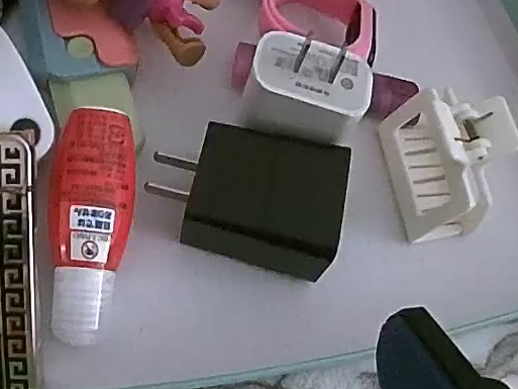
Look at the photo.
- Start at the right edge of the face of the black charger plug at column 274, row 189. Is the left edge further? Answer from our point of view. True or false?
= false
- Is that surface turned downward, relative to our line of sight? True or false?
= false
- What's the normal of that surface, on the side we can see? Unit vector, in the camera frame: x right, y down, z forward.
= [0.11, -0.40, -0.91]
